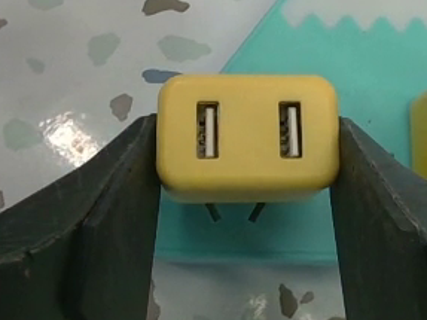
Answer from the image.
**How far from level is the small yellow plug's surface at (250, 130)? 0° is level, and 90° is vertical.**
7°

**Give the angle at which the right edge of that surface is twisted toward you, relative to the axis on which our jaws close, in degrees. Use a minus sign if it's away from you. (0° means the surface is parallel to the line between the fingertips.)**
-3

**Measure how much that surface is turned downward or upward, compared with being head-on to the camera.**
16° up

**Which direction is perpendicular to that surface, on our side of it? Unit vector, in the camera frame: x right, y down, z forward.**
(-0.01, -0.22, -0.98)

